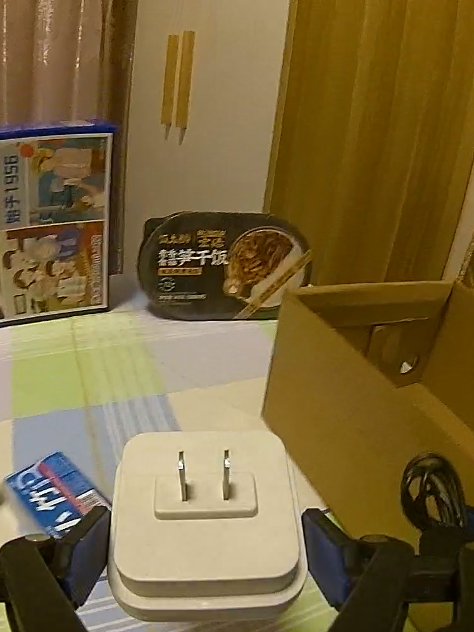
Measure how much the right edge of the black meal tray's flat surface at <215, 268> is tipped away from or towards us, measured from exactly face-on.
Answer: away from us by 13°
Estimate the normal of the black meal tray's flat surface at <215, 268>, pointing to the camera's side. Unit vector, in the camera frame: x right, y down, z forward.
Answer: [0.27, 0.21, -0.94]
